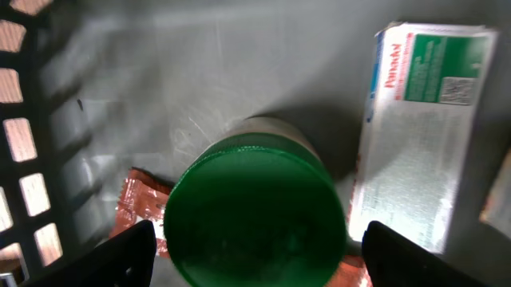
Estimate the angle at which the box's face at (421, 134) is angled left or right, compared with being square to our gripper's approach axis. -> 8 degrees left.
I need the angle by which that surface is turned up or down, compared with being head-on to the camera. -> 9 degrees down.
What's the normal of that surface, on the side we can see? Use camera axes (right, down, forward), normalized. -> (-0.14, 0.18, -0.97)
